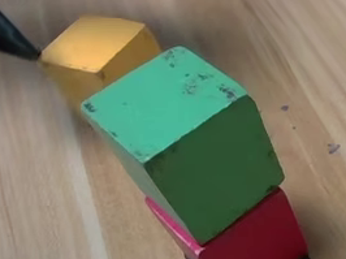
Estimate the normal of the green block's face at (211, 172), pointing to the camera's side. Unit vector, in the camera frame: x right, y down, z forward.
x=0.42, y=0.35, z=-0.84
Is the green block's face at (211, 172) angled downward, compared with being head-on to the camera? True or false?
True
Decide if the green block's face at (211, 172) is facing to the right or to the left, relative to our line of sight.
To the right
